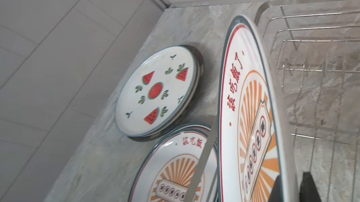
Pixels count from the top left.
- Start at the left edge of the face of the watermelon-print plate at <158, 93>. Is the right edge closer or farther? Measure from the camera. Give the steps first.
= Normal (right, down, forward): x=-0.65, y=-0.42, z=-0.64
Result: Closer
